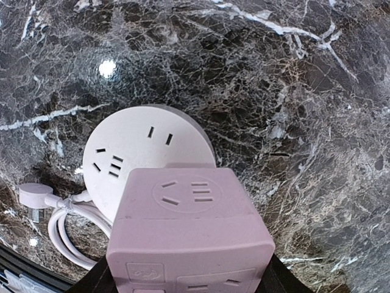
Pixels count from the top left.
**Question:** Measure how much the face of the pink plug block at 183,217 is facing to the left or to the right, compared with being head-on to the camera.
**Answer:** to the right by 3°

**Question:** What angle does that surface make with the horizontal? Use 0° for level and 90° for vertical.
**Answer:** 80°

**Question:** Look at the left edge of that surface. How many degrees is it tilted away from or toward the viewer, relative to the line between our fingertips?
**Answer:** toward the viewer by 3°

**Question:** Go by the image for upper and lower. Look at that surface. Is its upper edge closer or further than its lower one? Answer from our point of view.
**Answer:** further

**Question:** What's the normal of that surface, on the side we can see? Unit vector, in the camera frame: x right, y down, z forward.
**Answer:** (0.06, -0.91, -0.40)

